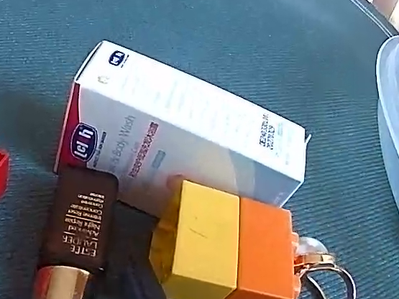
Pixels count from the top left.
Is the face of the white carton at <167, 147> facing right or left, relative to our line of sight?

Left

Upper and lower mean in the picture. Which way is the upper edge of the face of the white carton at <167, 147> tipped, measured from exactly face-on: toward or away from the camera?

Toward the camera

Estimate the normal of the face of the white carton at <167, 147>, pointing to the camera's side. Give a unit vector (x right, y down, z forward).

[-0.14, 0.63, -0.76]

